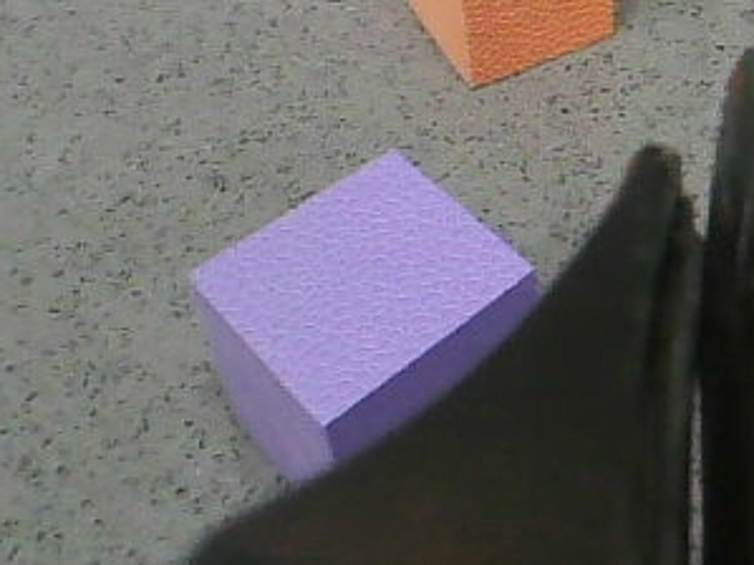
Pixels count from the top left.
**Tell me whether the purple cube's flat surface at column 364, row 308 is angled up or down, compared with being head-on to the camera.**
Up

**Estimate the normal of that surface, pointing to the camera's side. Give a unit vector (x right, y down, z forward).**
(-0.16, -0.64, -0.75)

